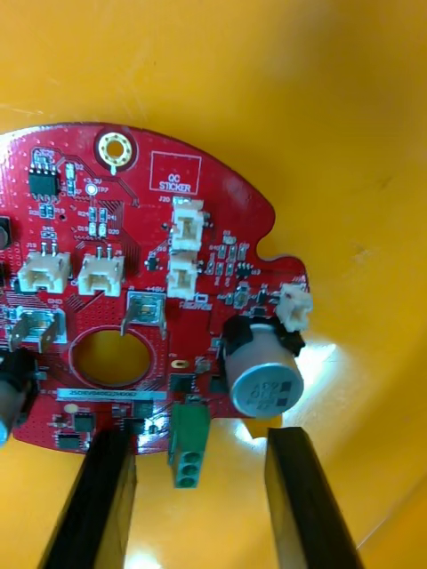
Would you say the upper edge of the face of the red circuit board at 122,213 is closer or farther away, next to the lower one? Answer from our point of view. Closer.
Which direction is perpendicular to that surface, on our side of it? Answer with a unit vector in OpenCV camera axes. x=0.13, y=0.45, z=-0.89
